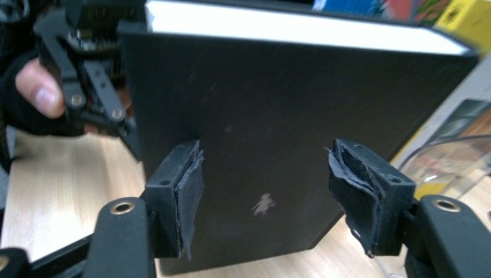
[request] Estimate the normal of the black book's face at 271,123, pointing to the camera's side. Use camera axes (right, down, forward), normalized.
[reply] x=0.23, y=0.67, z=-0.70
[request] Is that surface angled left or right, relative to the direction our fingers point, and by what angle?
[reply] right by 15 degrees
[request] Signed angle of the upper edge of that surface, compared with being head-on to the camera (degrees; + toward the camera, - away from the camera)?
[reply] 42
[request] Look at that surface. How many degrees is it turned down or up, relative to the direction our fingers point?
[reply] down by 26 degrees
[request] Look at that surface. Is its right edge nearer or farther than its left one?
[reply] farther
